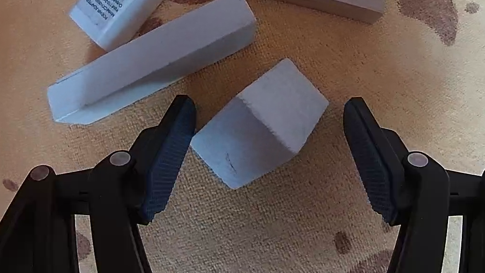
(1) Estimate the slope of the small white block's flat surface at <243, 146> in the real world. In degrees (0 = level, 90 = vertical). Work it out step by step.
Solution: Normal (right, down, forward): x=-0.43, y=0.43, z=-0.80
Up: x=0.01, y=0.04, z=-1.00
Result: 36°
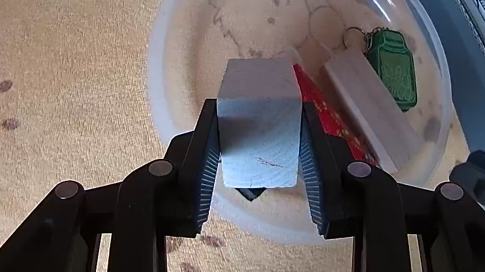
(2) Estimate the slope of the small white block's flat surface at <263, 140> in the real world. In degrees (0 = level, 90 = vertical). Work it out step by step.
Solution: Normal (right, down, forward): x=-0.08, y=0.60, z=-0.79
Up: x=0.23, y=-0.09, z=-0.97
Result: 46°
